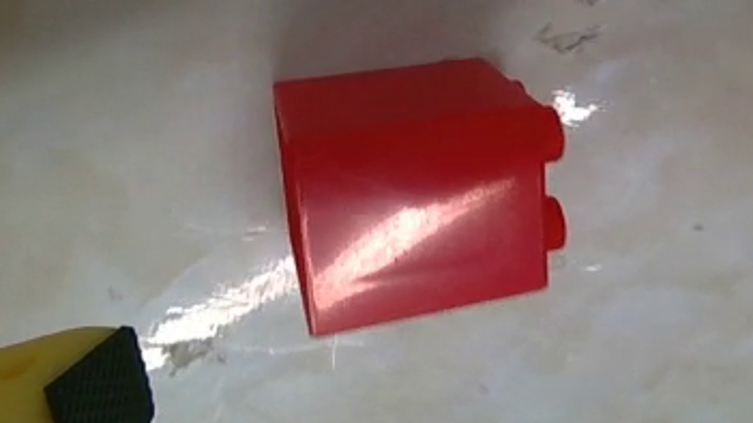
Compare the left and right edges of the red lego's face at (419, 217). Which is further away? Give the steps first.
Normal (right, down, forward): x=0.19, y=0.38, z=-0.91
Result: right

